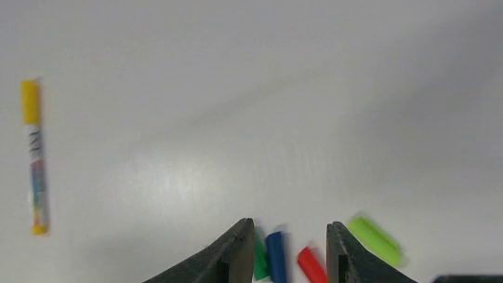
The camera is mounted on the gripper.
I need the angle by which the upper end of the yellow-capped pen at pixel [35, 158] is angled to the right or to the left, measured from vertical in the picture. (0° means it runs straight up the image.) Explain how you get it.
Ends: upper [29, 80]; lower [41, 234]
Result: left by 4°
